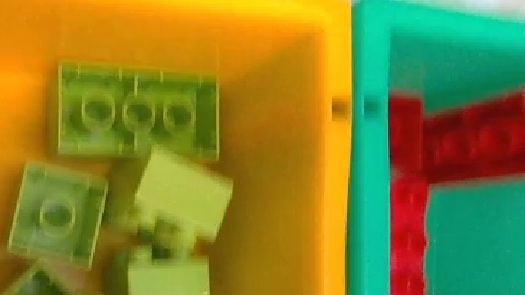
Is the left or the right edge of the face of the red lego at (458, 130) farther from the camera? Left.
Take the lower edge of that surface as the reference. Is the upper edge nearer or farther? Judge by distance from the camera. Nearer.
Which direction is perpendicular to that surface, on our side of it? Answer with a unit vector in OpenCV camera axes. [-0.74, 0.33, -0.58]
